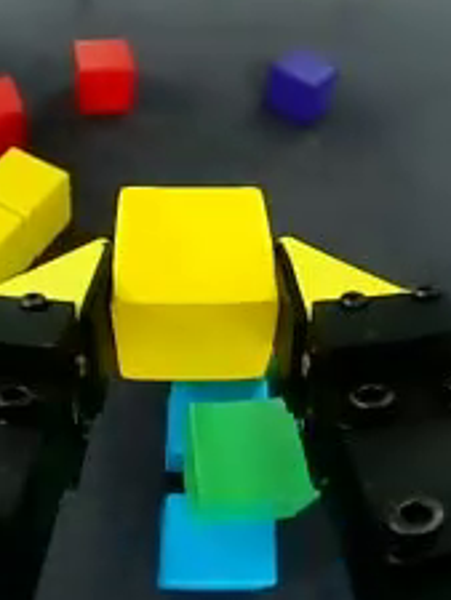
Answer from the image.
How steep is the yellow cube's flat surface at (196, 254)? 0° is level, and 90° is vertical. 5°
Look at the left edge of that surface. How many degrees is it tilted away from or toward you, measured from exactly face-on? 3° toward
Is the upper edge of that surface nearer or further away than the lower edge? Further away
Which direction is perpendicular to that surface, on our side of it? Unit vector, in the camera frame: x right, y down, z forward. (0.07, -0.60, -0.80)
